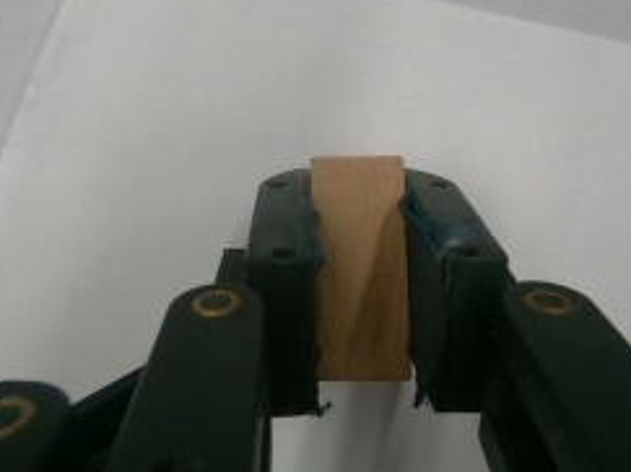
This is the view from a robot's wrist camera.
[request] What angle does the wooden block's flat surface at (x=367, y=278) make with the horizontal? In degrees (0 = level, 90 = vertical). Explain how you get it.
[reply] Normal (right, down, forward): [-0.03, -0.01, -1.00]
Up: [-0.05, -0.17, -0.98]
Result: 9°.
